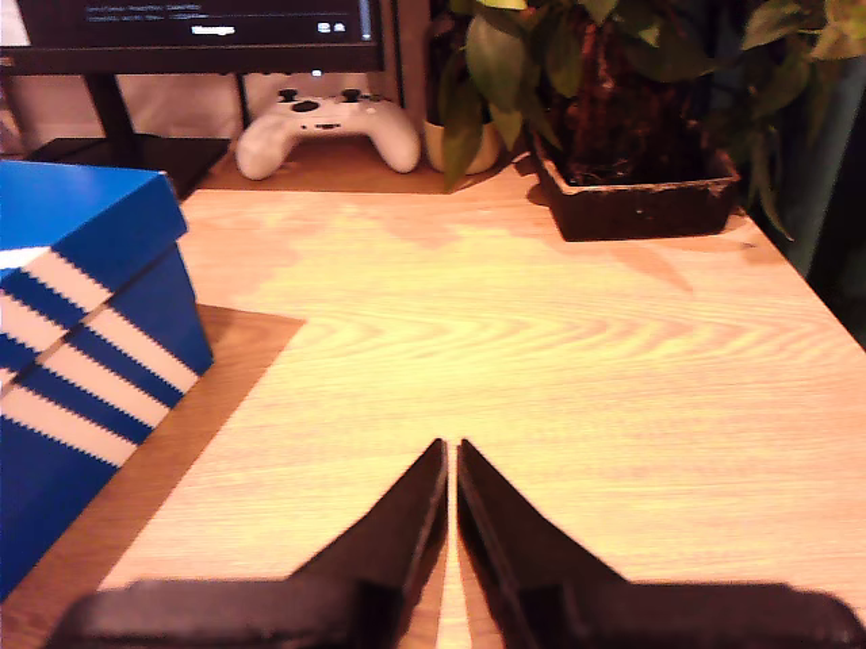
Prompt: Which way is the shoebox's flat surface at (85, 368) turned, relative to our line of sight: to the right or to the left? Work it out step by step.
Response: Normal (right, down, forward): [0.95, 0.18, -0.24]
Result: right

